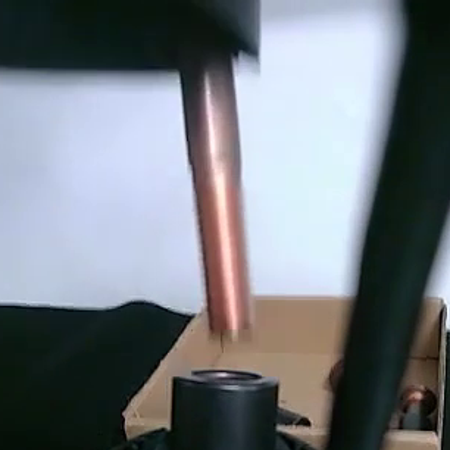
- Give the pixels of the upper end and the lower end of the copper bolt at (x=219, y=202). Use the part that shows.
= (x=207, y=53) and (x=231, y=337)
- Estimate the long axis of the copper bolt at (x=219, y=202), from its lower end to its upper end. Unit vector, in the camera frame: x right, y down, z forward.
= x=-0.08, y=-0.99, z=0.09
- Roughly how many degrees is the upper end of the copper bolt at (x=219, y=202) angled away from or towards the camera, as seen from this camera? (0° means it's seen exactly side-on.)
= 7° away from the camera.
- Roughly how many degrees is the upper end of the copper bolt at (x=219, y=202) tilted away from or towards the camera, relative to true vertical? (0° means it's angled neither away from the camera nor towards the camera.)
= 21° away from the camera.
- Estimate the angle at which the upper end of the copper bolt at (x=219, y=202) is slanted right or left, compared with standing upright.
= 3° right.
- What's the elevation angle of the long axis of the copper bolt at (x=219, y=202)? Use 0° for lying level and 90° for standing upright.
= 68°.
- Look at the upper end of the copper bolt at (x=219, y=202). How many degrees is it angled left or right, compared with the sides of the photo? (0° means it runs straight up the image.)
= 5° left.
